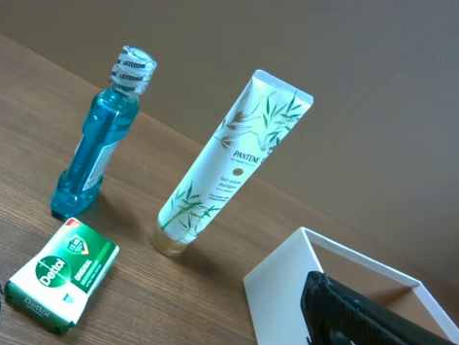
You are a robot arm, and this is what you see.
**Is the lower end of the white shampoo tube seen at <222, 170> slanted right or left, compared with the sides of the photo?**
Left.

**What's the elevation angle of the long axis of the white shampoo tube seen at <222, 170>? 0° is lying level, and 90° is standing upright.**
84°.

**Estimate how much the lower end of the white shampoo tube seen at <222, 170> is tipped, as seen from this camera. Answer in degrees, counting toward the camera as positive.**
-19

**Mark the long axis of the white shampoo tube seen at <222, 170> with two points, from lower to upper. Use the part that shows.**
<159, 250> and <290, 82>

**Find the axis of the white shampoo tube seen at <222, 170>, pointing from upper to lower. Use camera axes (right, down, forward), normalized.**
[-0.59, 0.76, 0.28]

